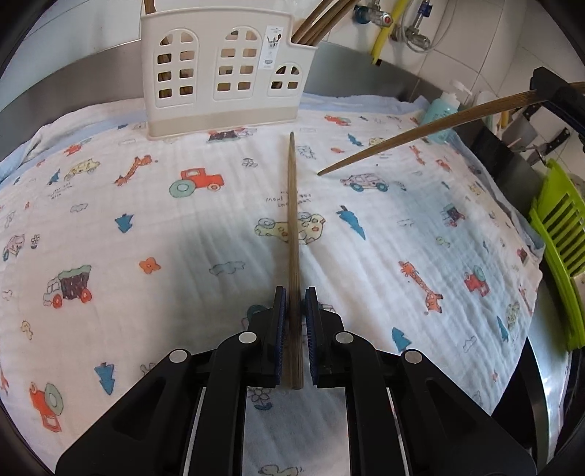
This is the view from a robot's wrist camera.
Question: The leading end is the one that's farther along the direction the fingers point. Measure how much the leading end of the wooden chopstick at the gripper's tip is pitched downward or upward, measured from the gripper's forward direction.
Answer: upward by 40°

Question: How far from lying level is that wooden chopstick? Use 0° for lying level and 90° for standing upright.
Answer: 1°

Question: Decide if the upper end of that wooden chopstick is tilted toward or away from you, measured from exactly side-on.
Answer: away from me

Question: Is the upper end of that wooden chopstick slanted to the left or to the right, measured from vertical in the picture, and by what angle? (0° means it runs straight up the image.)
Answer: to the left by 1°

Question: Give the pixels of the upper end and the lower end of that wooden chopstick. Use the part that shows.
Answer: (291,131) and (296,389)

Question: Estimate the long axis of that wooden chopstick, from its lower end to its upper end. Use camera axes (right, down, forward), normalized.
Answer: [-0.01, -0.82, 0.57]

